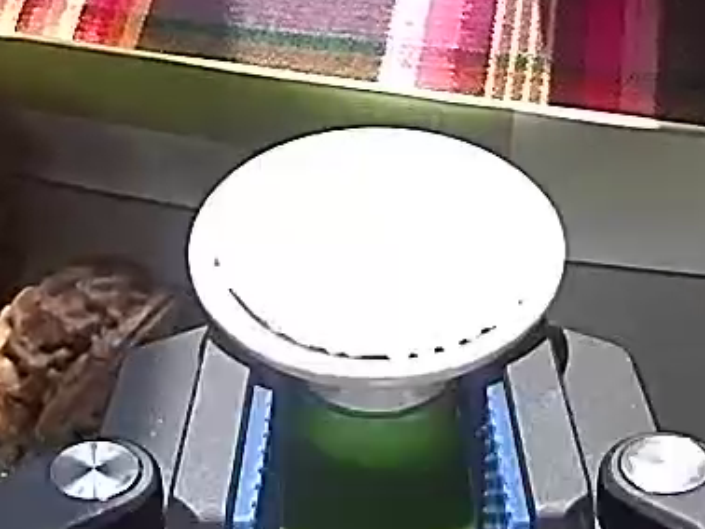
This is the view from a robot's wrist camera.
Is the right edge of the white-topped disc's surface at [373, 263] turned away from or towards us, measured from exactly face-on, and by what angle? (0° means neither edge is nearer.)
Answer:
towards by 2 degrees
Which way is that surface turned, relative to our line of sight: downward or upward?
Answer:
up
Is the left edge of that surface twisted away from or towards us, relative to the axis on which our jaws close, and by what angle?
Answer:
away by 2 degrees
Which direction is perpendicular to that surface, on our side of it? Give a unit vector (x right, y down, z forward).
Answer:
[-0.03, -0.68, -0.73]
